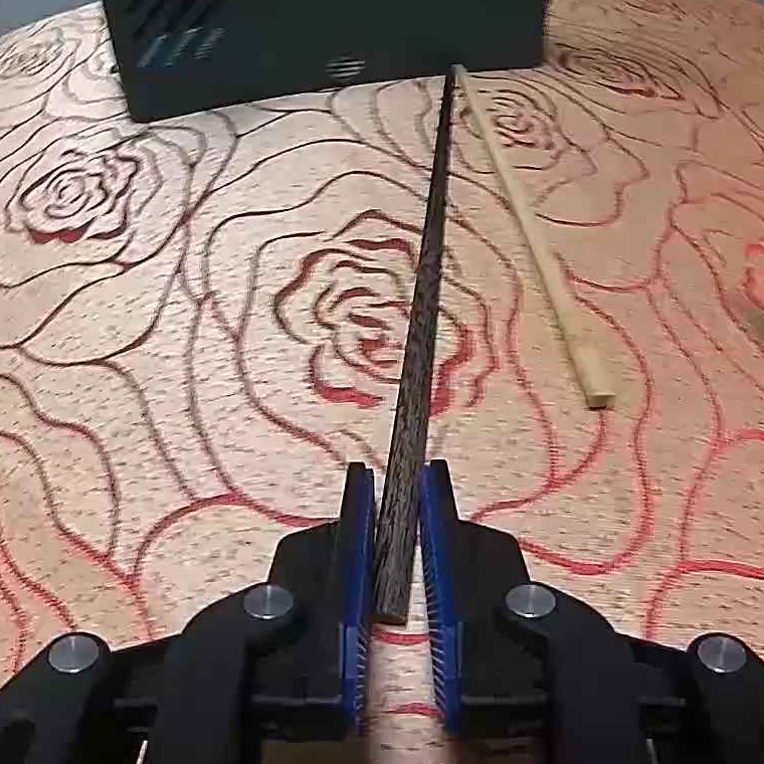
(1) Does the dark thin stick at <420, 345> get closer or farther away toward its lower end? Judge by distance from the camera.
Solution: Closer.
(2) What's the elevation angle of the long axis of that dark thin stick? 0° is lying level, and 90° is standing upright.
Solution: 0°.
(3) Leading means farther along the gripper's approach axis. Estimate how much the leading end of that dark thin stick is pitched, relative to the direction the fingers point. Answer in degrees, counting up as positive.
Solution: 32
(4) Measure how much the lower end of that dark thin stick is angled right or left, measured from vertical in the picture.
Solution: 7° left.
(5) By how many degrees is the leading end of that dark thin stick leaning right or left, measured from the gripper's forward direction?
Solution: 8° right.
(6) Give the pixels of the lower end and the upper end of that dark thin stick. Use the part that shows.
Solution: <385, 622> and <449, 68>
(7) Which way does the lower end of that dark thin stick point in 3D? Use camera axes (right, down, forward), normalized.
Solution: [-0.13, 0.78, -0.62]
